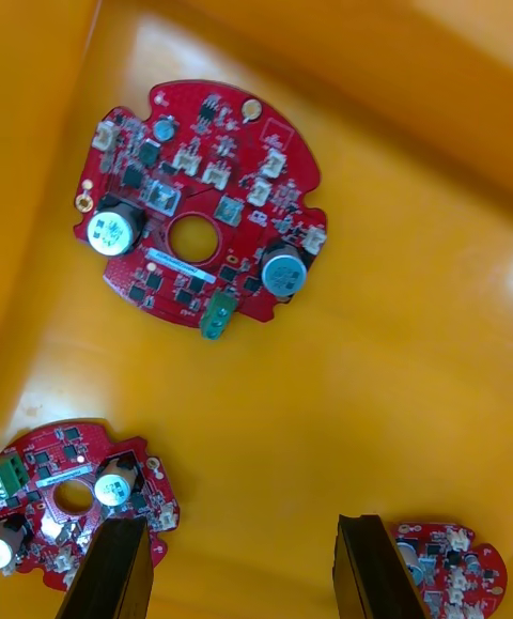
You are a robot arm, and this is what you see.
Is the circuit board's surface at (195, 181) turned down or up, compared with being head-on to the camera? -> down
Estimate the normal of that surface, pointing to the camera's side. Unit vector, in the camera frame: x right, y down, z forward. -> (0.03, 0.42, -0.91)
